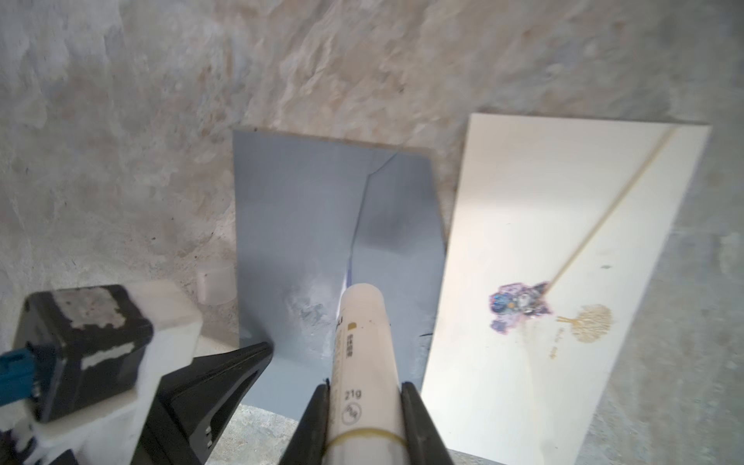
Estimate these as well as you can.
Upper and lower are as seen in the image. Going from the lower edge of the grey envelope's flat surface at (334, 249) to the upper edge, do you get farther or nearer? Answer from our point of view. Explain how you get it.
Normal (right, down, forward): [-0.17, 0.21, -0.96]
Result: nearer

